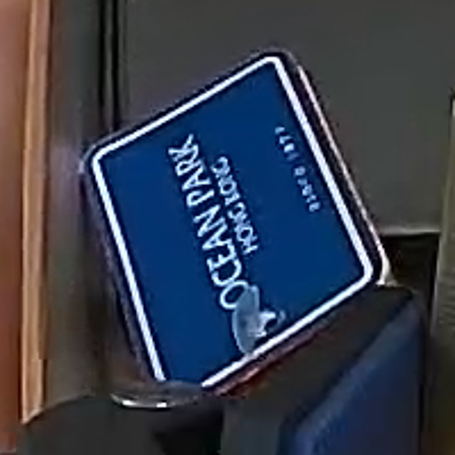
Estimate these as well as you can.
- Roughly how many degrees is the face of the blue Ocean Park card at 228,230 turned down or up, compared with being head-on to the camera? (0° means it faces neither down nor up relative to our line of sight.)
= up by 30 degrees
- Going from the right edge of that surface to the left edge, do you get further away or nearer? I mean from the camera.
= further away
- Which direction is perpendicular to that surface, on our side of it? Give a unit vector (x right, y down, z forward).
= [-0.38, -0.47, -0.80]
